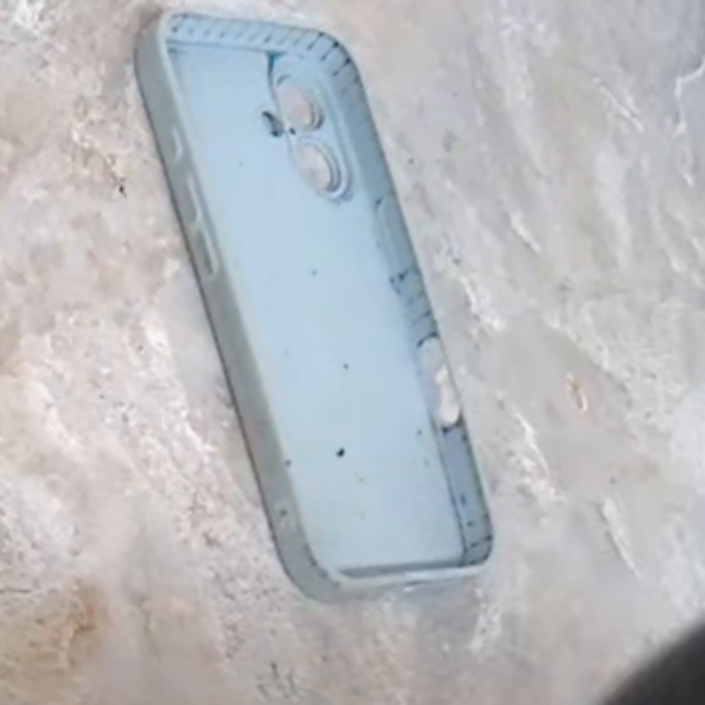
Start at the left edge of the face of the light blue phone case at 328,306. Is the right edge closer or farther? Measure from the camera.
farther
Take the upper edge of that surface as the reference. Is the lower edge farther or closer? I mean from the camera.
closer
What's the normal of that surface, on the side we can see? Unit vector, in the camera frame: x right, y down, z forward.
(0.70, -0.48, -0.54)
